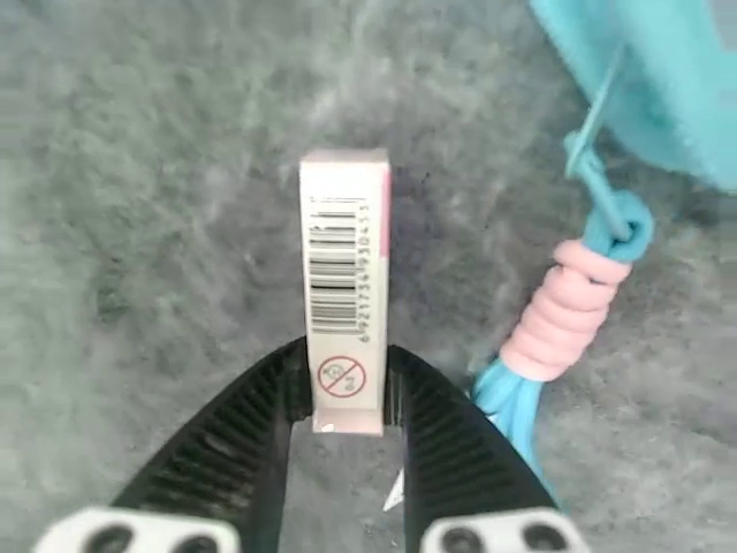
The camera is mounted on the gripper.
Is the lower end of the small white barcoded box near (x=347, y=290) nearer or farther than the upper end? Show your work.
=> Ends: lower (x=345, y=436); upper (x=349, y=148)
Axis, upper to lower (right, down, forward): [-0.03, 0.90, 0.44]
Result: Farther
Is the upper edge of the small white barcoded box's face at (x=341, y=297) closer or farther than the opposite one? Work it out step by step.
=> Normal (right, down, forward): [-0.02, 0.44, -0.90]
Result: Closer
